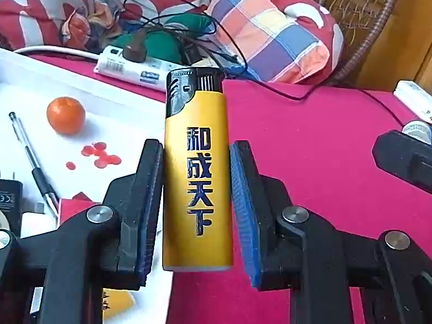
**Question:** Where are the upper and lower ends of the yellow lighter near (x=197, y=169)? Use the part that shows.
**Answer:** (x=195, y=67) and (x=199, y=271)

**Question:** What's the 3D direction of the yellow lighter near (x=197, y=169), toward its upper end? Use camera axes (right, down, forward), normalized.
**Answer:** (-0.04, -0.95, 0.30)

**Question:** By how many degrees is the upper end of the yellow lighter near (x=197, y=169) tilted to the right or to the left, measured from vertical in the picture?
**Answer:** 1 deg to the left

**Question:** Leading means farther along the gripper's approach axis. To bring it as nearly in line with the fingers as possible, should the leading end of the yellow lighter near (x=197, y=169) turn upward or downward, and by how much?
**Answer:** Turn it 42 deg downward

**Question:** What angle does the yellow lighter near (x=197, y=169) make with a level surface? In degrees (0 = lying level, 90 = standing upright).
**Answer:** 27 deg

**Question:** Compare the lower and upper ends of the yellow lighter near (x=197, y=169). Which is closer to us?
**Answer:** The lower end

